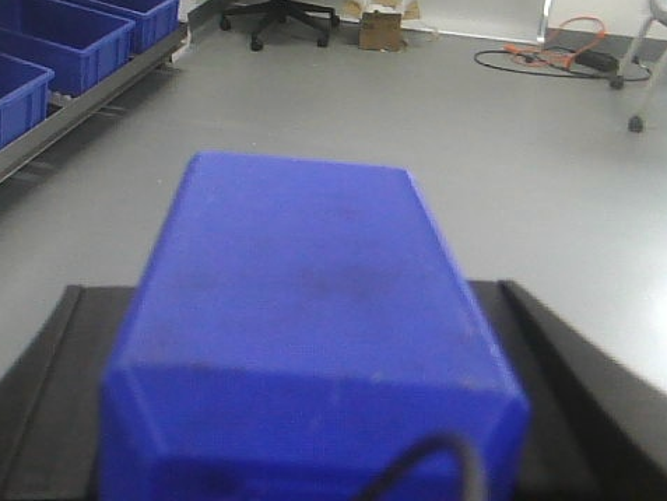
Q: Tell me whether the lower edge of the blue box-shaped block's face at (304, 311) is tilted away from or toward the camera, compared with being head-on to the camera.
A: toward the camera
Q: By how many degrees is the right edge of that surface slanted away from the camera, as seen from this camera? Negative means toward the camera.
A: 5
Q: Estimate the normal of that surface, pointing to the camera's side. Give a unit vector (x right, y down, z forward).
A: (0.07, -0.84, -0.54)
